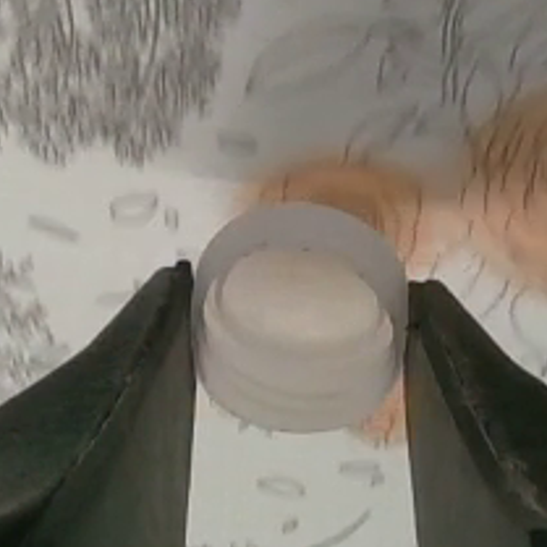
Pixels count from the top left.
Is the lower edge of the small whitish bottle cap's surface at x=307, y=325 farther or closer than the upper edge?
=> Farther
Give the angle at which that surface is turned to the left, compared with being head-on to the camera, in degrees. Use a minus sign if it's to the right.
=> 6
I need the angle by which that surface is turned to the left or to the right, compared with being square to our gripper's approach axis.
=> 4° to the left
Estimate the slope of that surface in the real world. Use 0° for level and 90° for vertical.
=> 2°
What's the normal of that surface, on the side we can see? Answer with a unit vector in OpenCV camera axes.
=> [-0.11, 0.59, -0.80]
